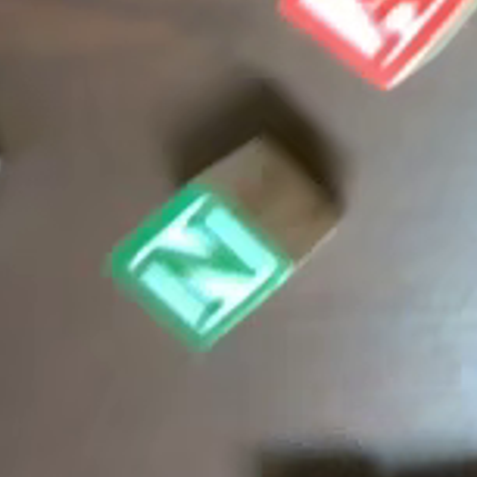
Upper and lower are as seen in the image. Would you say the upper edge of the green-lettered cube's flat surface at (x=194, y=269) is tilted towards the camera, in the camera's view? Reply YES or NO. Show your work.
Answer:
Normal (right, down, forward): x=-0.39, y=0.37, z=-0.84
Result: YES
